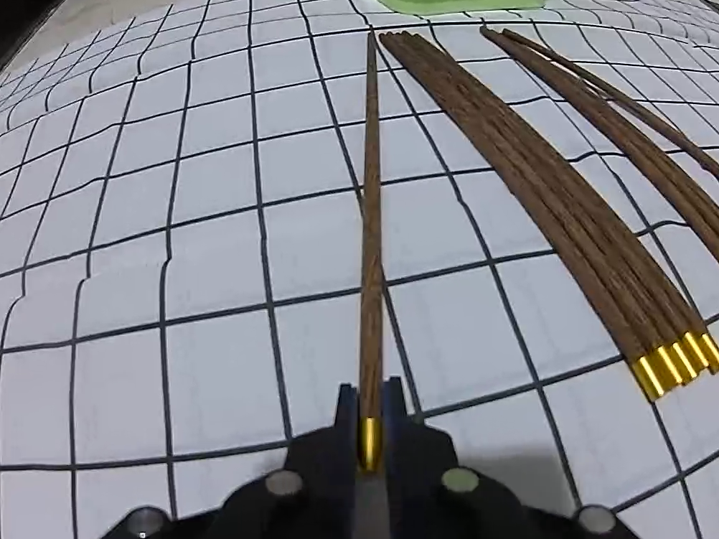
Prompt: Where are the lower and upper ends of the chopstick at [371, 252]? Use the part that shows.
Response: [369, 472] and [372, 32]

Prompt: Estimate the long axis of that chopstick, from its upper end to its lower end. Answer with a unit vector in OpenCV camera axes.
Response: [-0.02, 0.81, -0.58]

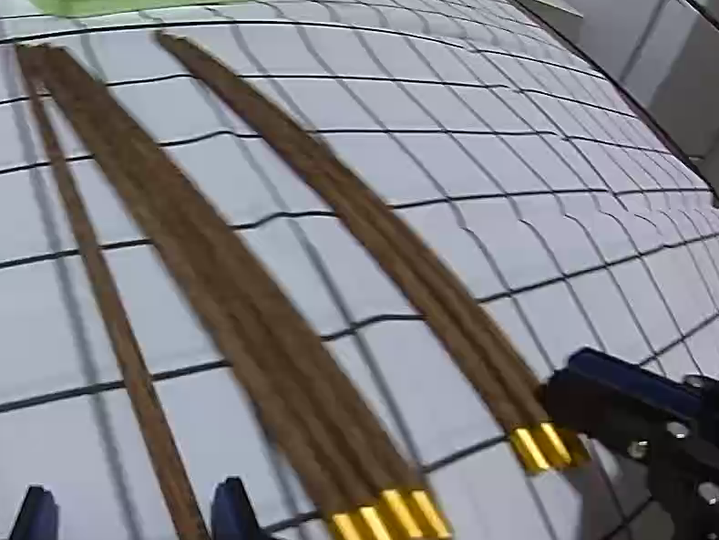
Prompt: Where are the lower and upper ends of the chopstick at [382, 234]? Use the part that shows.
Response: [564, 474] and [159, 30]

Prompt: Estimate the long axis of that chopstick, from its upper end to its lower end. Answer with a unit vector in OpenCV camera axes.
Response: [0.62, 0.71, -0.34]

